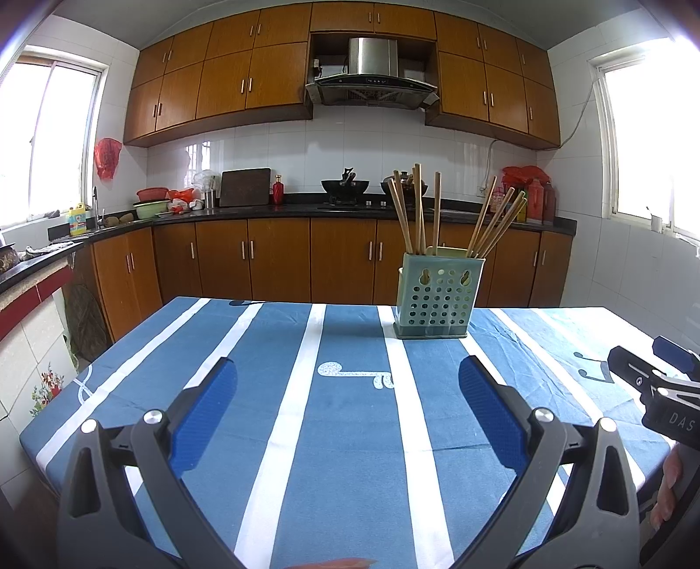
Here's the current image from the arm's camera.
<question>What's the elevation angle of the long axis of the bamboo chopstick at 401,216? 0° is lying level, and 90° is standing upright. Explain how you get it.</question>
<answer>Ends: upper 390,178; lower 411,254
Axis, lower to upper (right, down, forward): [-0.33, -0.70, -0.63]
Up: [0.04, -0.94, -0.33]
Result: 59 deg</answer>
